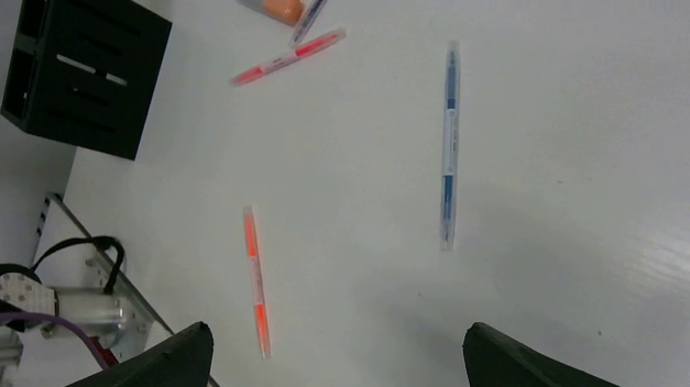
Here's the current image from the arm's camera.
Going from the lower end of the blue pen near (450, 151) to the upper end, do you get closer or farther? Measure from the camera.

Farther

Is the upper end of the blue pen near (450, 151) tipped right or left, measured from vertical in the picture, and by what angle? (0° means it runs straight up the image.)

Right by 2°

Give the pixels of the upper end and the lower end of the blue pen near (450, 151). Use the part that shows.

(454, 41) and (446, 250)

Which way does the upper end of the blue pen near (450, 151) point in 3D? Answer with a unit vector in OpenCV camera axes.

x=0.05, y=-0.98, z=0.21

